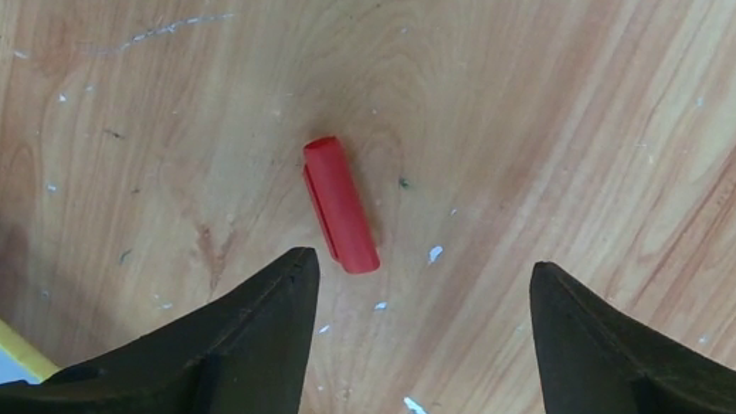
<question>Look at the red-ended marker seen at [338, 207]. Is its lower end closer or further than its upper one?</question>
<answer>further</answer>
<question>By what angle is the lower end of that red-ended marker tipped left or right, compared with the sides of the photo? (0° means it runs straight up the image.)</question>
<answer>19° right</answer>
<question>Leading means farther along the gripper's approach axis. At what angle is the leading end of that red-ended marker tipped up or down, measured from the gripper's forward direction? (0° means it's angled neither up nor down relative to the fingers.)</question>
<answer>58° up</answer>
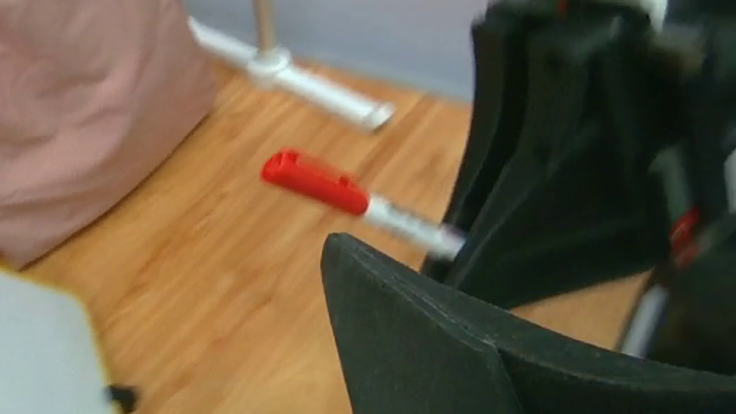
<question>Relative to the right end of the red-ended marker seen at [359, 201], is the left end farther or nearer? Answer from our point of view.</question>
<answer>nearer</answer>
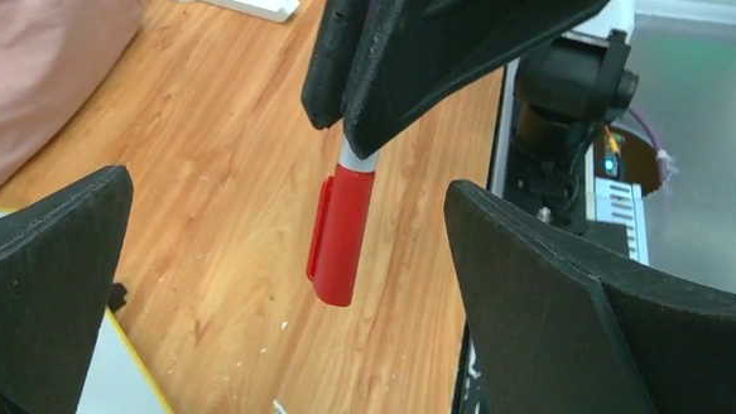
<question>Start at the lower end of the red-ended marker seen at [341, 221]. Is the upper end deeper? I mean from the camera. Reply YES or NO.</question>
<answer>NO</answer>
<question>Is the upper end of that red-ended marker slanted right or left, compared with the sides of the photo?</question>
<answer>right</answer>
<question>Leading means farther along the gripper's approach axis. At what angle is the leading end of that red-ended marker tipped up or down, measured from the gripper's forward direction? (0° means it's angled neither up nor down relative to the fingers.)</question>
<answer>60° up</answer>
